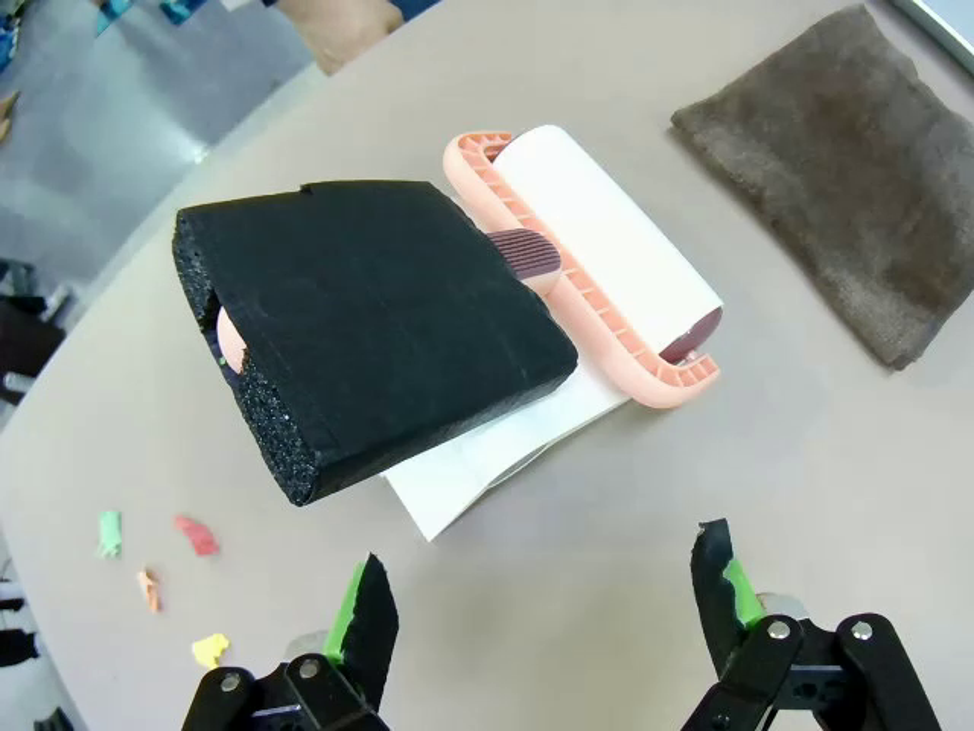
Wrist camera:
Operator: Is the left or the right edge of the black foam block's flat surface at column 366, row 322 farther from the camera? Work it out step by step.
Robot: Normal (right, down, forward): (0.44, -0.56, -0.70)
Result: The right edge.
